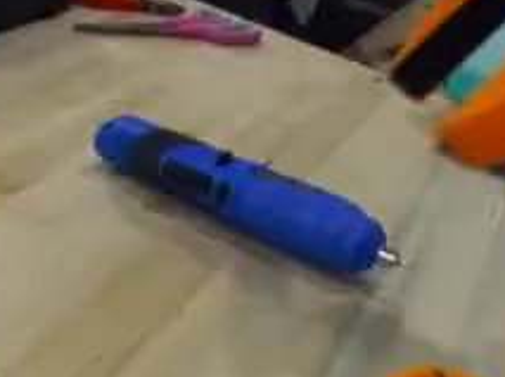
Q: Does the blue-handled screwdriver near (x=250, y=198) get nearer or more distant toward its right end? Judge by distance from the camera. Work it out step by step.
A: Ends: right (x=398, y=265); left (x=98, y=129)
Axis, left to right (right, down, forward): (0.87, 0.38, -0.31)
Result: nearer
